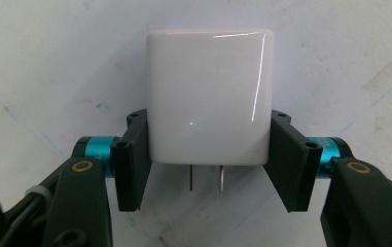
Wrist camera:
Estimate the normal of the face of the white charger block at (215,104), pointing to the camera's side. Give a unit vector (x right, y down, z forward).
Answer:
[-0.02, 0.16, -0.99]
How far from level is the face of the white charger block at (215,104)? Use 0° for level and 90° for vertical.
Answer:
2 deg.
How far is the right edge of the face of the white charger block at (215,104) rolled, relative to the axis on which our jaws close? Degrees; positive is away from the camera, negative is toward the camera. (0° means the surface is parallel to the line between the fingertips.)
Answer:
-4
